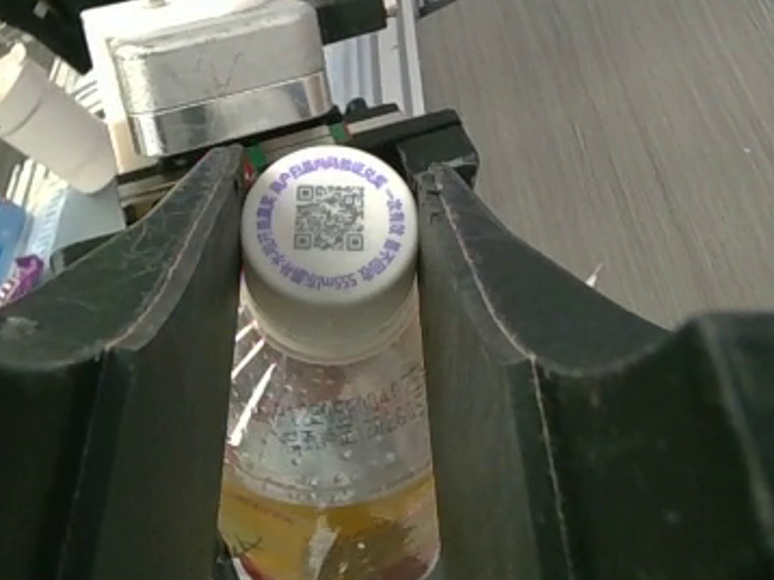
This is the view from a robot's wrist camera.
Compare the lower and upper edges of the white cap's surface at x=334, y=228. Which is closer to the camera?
Lower.
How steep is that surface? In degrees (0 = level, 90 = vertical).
36 degrees.
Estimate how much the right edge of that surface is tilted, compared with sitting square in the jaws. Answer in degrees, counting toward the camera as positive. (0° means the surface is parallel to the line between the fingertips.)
1
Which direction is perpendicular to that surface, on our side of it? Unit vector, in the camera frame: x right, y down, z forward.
x=0.04, y=-0.30, z=-0.95
